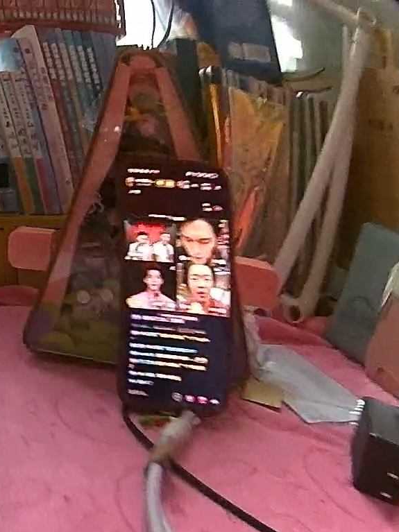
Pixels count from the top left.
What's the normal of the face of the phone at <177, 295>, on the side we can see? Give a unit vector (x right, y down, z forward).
x=0.11, y=-0.12, z=-0.99
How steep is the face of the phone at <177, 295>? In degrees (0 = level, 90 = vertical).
71°
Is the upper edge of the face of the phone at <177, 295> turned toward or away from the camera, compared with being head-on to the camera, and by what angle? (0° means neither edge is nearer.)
4° away from the camera
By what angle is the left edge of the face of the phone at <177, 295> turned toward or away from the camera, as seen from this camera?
4° toward the camera
